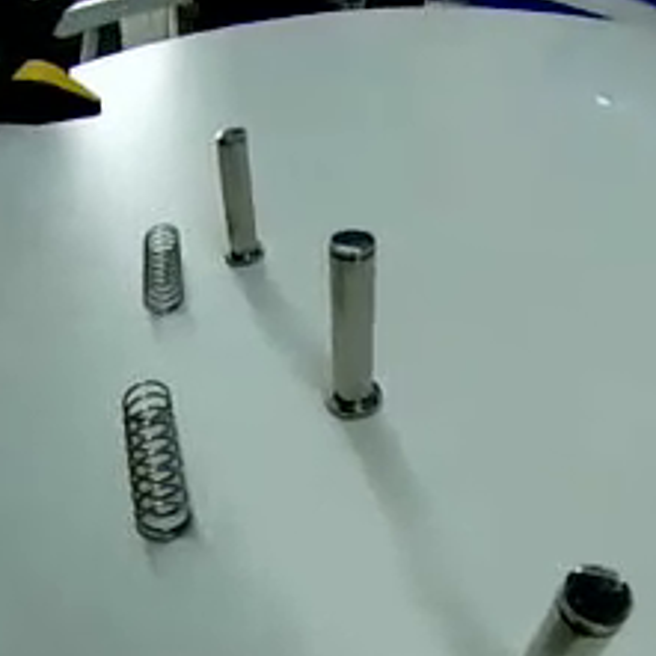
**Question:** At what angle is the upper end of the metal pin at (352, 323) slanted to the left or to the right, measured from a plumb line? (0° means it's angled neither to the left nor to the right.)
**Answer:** To the left by 1°.

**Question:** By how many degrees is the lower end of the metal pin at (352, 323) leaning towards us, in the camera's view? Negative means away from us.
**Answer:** -40

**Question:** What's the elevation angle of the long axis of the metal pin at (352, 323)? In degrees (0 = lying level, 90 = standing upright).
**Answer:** 89°.

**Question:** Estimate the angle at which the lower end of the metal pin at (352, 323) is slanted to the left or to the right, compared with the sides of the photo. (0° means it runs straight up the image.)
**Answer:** To the right by 1°.

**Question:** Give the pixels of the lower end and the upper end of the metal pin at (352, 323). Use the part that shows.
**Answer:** (355, 417) and (351, 229)

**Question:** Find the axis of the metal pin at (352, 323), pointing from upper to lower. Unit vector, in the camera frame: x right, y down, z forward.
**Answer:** x=0.06, y=0.78, z=0.63

